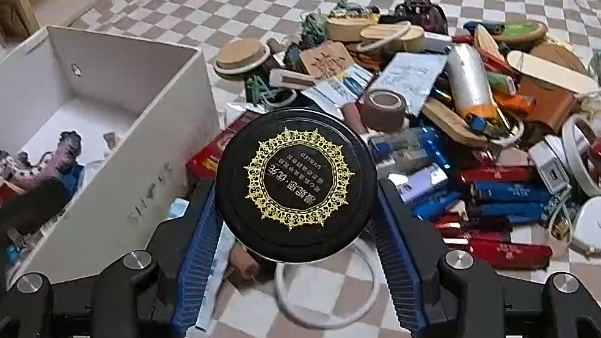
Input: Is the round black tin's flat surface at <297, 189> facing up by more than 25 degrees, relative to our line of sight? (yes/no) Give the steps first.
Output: Normal (right, down, forward): [0.00, -0.31, -0.95]
Result: No.
